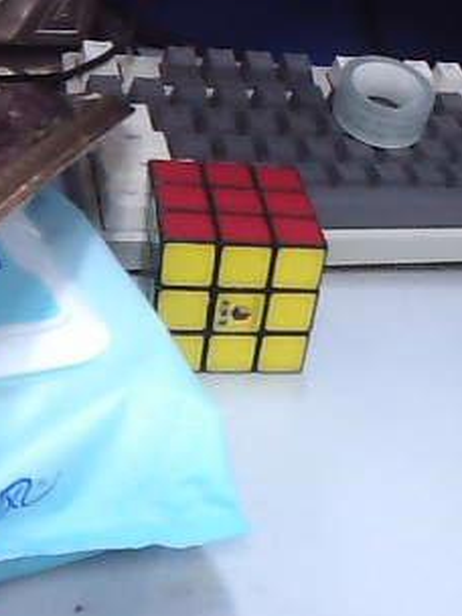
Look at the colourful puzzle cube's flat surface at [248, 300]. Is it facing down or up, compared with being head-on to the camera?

Down.

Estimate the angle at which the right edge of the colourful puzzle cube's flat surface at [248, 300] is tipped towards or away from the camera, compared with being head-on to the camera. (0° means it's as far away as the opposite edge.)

Away by 6 degrees.

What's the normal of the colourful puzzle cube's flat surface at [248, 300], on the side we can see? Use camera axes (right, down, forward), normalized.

[0.07, 0.67, -0.74]

